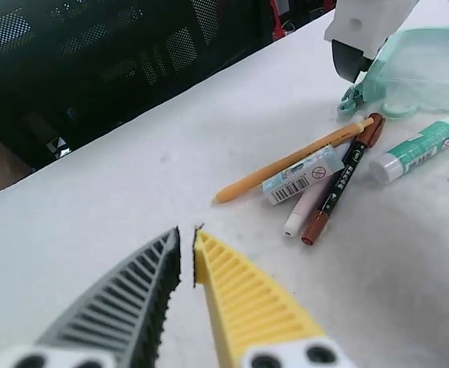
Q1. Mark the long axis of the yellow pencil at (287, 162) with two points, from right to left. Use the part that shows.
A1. (371, 118) and (212, 201)

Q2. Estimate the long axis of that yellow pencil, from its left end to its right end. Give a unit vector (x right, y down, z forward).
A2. x=0.88, y=-0.46, z=-0.09

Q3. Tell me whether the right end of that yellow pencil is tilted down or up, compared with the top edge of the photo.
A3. up

